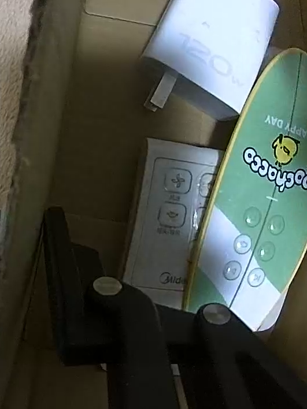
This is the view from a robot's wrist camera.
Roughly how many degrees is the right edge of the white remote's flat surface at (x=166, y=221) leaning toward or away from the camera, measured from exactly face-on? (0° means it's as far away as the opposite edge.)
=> away by 11°
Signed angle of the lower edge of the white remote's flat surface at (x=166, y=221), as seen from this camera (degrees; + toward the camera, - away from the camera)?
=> -5
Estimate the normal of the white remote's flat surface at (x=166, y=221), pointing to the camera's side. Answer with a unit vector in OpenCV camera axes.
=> [0.15, 0.05, -0.99]
